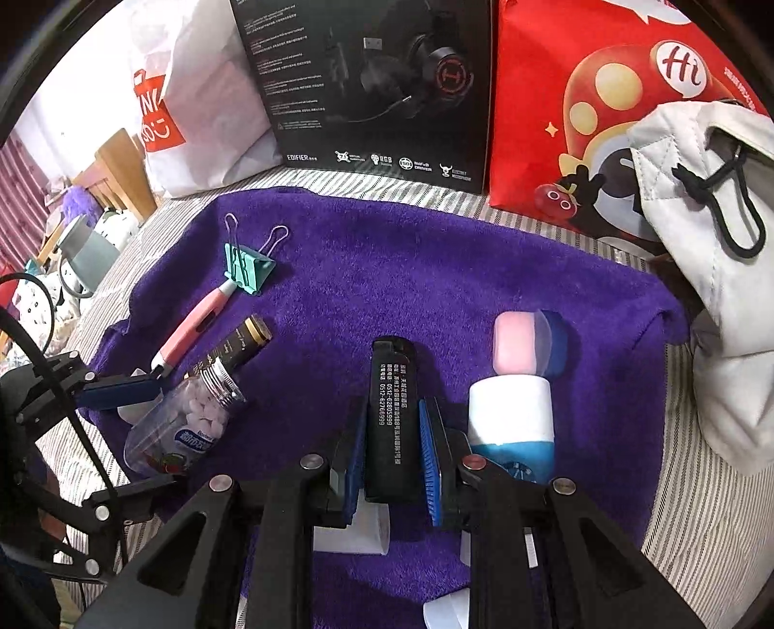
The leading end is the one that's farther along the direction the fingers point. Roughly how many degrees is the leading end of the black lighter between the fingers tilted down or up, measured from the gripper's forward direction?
45° up.
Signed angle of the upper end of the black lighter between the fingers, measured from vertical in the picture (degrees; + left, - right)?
-1
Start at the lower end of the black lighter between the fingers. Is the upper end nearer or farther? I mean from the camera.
Farther.
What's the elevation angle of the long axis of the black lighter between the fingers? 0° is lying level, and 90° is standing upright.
1°.
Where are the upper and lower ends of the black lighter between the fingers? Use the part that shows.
(393, 336) and (391, 503)
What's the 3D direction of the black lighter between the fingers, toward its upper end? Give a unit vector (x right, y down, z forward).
(0.02, -0.84, 0.54)
